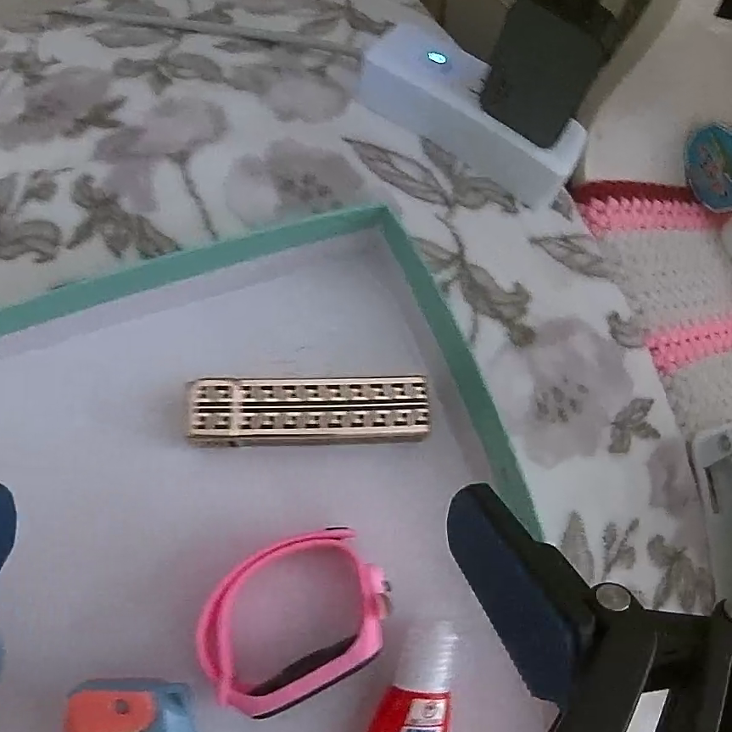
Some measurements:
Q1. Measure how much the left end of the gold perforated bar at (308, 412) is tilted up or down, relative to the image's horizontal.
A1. Down by 2°

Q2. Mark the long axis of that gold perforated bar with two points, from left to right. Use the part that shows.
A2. (185, 413) and (430, 407)

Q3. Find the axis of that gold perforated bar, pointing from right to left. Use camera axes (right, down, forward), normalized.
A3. x=-0.98, y=0.03, z=-0.19

